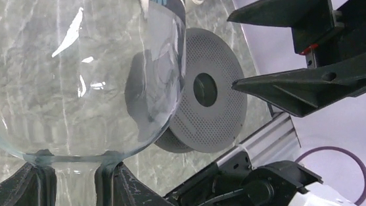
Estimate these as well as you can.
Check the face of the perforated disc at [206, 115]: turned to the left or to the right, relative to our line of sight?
right
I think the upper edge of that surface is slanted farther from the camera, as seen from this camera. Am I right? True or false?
true
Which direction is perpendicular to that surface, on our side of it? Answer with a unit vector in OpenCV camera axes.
[0.70, -0.15, -0.70]
